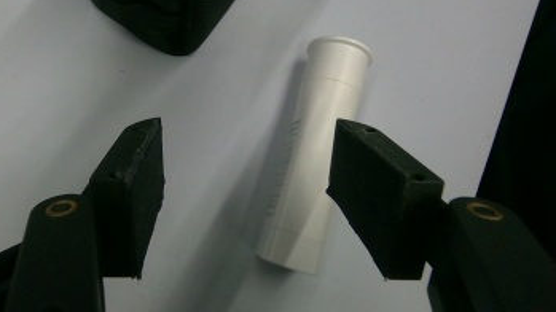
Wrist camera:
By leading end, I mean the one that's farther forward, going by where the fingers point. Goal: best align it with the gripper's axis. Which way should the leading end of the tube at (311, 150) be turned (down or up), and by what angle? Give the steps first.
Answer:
Ends: upper (338, 36); lower (283, 266)
Axis, lower to upper (right, down, forward): (0.25, -0.96, 0.15)
Fingers: (-0.16, -0.39, 0.91)
Result: turn it down by 60 degrees
